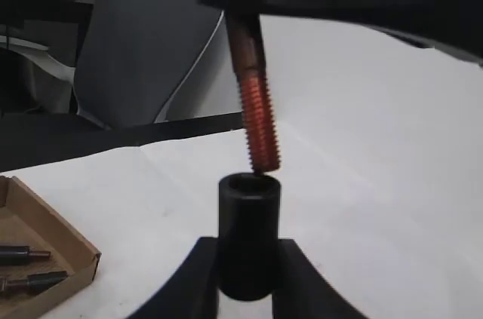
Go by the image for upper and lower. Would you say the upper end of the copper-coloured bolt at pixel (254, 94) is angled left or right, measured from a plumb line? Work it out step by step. Ends: upper (242, 10); lower (266, 171)
Axis, lower to upper (right, down, forward): [-0.15, -0.98, -0.09]
Up: [0.30, -0.82, -0.48]
Result: Left.
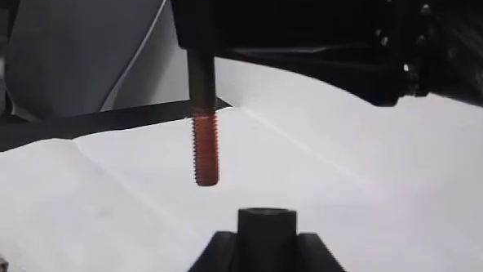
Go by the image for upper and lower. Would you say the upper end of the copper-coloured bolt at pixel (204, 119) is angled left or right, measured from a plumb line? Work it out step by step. Ends: upper (200, 50); lower (208, 186)
Axis, lower to upper (right, down, forward): [-0.04, -0.99, -0.12]
Up: [0.28, -0.87, -0.42]
Result: Left.
